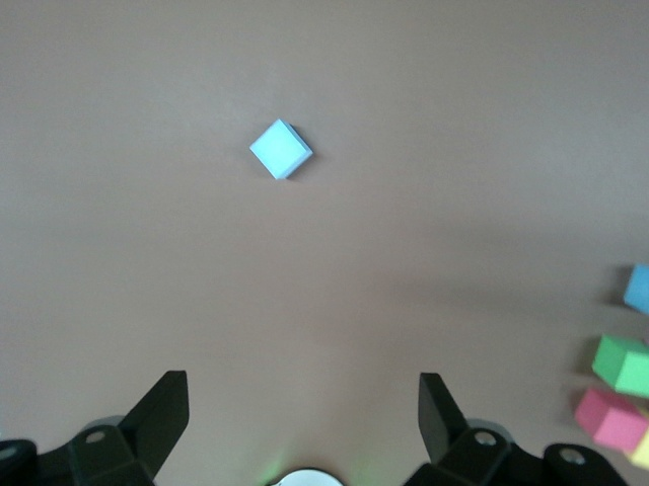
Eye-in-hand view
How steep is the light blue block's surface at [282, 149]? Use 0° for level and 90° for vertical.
0 degrees
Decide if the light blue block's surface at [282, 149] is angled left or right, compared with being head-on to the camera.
Left
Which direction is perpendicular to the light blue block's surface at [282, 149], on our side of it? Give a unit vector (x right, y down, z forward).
x=-0.12, y=0.19, z=-0.97
